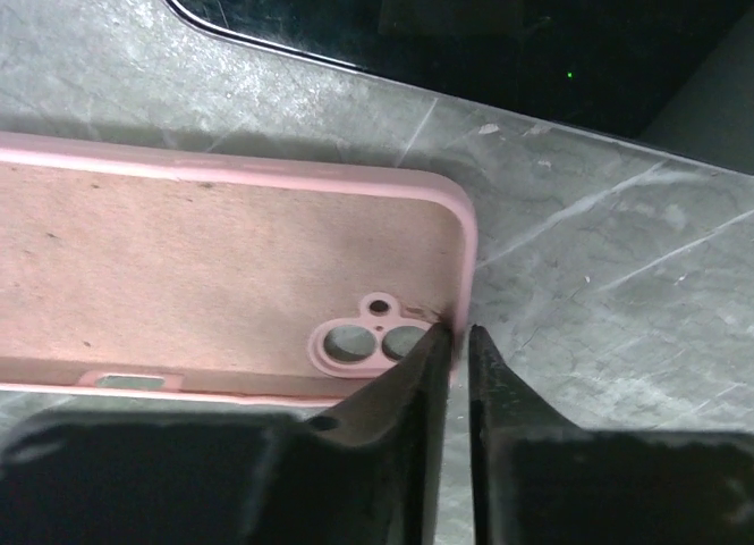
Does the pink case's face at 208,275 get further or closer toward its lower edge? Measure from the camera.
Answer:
Further
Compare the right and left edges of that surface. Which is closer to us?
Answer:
Right
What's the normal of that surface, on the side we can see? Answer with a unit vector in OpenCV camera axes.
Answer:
[-0.11, 0.57, -0.81]
